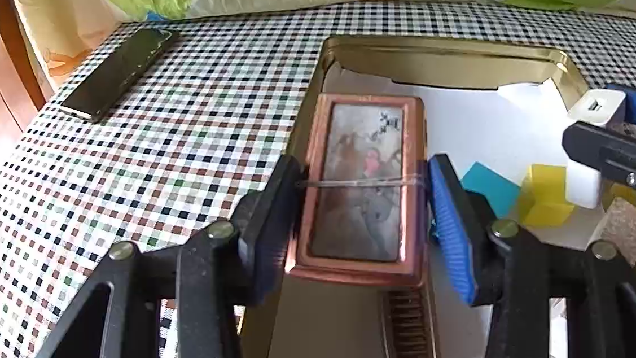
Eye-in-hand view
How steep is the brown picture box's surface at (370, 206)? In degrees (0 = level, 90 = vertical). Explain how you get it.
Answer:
Normal (right, down, forward): [-0.11, -0.45, -0.89]
Up: [-0.09, -0.60, -0.79]
Result: 11°.
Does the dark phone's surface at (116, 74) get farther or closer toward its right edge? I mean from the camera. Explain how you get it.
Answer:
Normal (right, down, forward): [-0.09, -0.58, -0.81]
Result: Closer.
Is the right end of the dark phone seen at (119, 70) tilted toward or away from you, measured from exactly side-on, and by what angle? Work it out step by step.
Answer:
Ends: right (171, 23); left (71, 121)
Axis, left to right (right, down, forward): [0.29, -0.80, 0.53]
Result: Away by 29°.
